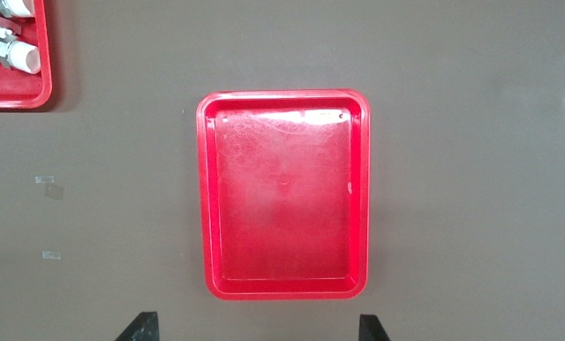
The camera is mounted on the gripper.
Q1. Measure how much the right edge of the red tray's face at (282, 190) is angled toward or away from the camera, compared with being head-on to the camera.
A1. toward the camera by 1°

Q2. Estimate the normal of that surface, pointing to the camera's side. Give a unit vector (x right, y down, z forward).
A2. [-0.02, 0.06, -1.00]

